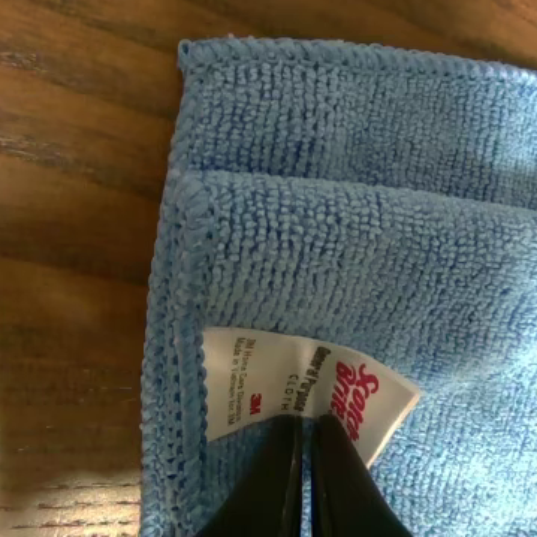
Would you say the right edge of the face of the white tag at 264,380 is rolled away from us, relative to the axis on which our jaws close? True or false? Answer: true
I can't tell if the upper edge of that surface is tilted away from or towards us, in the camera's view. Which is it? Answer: towards us
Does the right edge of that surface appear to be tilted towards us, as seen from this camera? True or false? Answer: false
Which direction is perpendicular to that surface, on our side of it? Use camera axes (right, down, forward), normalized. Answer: x=0.22, y=0.28, z=-0.94
